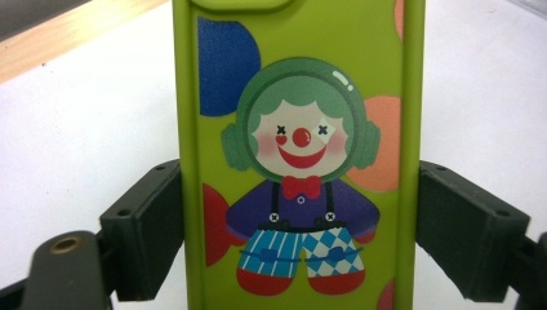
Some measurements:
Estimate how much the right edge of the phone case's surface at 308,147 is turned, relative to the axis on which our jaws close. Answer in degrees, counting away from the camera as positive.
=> 0
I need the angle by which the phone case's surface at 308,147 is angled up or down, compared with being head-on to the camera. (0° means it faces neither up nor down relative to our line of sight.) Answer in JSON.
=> {"direction": "down", "degrees": 5}
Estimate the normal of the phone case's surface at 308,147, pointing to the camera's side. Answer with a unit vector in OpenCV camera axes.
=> [0.00, 0.12, -0.99]
